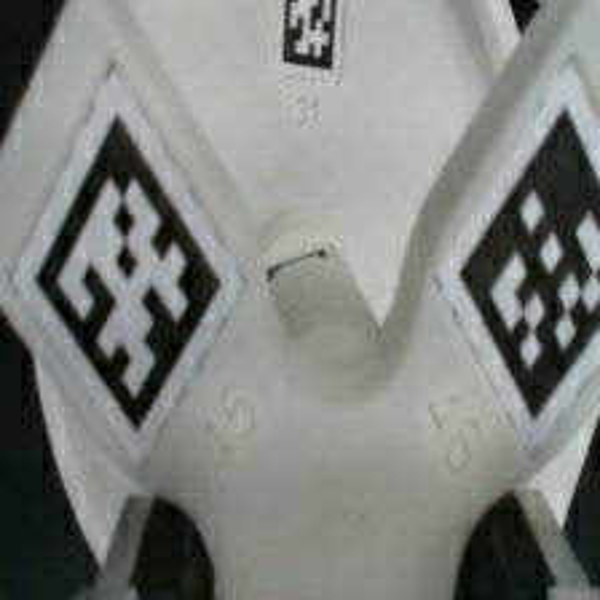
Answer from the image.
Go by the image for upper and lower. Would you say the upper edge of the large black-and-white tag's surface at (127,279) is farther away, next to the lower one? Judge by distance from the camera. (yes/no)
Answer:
no
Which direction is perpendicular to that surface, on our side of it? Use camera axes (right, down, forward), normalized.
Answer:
x=0.03, y=0.36, z=-0.93
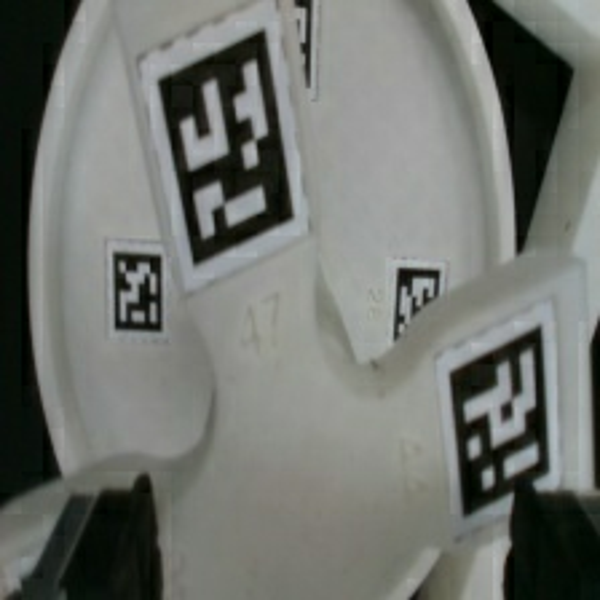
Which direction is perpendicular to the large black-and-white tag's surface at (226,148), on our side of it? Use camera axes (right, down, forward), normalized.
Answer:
x=0.06, y=0.26, z=-0.96
